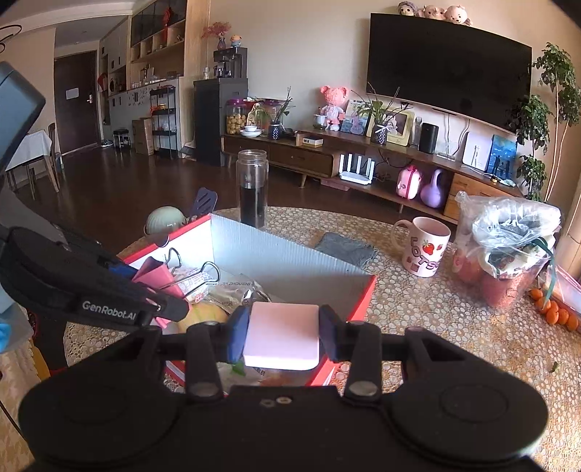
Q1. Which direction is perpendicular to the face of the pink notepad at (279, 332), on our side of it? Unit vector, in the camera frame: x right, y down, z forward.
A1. [0.05, -0.74, -0.67]

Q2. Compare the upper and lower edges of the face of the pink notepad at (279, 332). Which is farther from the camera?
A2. upper

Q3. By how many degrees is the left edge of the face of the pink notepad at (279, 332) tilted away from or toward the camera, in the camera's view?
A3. toward by 1 degree

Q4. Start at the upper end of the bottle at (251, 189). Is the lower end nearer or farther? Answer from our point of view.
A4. farther

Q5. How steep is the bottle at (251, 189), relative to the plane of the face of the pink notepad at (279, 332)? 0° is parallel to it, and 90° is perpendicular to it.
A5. 78 degrees

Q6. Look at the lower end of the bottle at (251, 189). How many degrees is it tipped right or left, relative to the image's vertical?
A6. right by 1 degree

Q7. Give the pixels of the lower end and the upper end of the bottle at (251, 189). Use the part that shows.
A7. (252, 228) and (251, 149)

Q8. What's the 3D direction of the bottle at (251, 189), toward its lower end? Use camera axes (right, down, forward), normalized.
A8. [-0.04, 0.87, 0.50]

